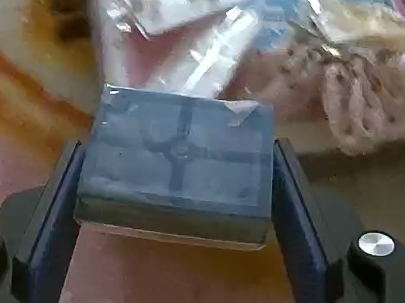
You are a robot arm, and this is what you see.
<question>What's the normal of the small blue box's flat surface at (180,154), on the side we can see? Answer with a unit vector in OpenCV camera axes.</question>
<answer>x=0.10, y=-0.35, z=-0.93</answer>
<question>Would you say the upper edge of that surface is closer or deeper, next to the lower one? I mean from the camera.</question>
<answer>deeper</answer>
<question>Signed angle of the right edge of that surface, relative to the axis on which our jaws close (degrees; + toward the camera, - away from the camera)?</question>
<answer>-2</answer>
